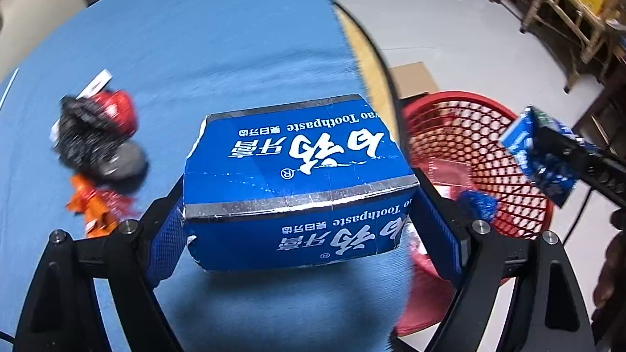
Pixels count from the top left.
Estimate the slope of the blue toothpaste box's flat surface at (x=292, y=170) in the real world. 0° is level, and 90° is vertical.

12 degrees

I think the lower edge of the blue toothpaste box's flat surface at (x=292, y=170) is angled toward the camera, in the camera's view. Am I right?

yes

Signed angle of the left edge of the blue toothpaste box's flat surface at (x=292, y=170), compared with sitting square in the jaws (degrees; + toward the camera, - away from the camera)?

-2

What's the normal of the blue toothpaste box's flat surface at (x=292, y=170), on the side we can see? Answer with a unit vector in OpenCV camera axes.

(0.00, -0.59, -0.81)

